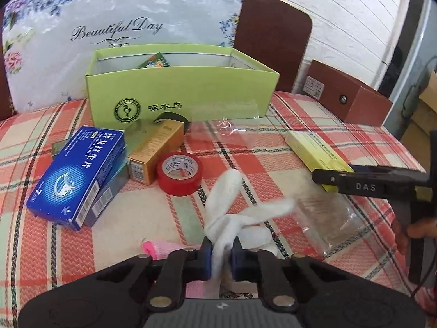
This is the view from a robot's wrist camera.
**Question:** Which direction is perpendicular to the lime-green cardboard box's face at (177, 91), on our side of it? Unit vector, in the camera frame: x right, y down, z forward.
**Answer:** x=0.42, y=0.68, z=-0.60

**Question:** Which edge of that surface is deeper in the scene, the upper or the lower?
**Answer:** lower

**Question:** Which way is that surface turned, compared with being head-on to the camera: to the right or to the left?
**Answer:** right

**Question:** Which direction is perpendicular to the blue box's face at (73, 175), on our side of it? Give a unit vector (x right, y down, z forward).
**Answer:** x=0.20, y=-0.70, z=-0.68

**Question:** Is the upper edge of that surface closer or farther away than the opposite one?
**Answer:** farther away

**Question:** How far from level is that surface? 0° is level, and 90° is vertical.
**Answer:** 2 deg

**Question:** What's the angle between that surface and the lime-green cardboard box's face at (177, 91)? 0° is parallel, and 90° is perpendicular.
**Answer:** 89 deg

